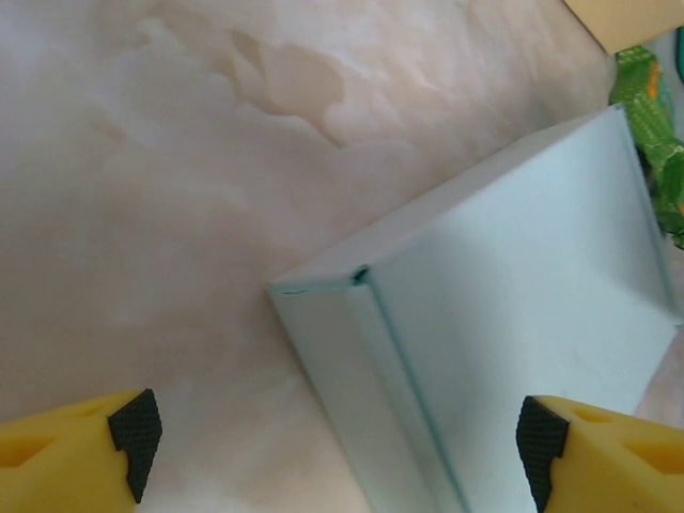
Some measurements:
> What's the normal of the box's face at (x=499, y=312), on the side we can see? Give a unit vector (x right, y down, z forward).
x=0.58, y=-0.07, z=-0.81
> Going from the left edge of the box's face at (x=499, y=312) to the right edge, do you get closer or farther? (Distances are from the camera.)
Farther.
